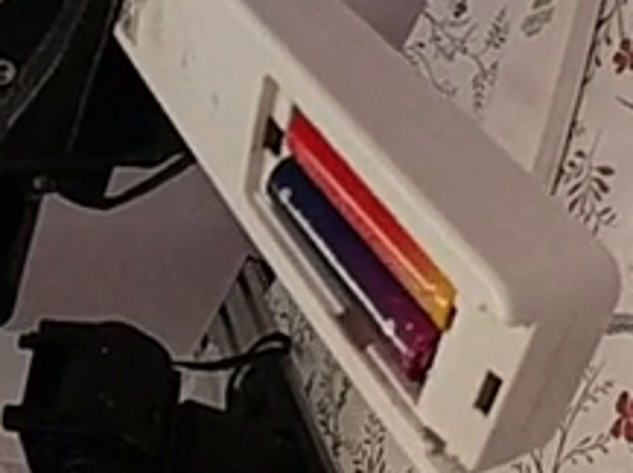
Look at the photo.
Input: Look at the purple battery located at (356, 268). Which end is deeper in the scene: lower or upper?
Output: upper
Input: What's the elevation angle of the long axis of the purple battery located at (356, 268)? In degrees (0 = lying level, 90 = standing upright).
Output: 22 deg
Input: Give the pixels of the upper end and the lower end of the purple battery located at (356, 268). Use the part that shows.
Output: (272, 168) and (440, 366)
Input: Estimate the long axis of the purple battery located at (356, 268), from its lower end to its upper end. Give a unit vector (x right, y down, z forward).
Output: x=-0.49, y=-0.59, z=0.64
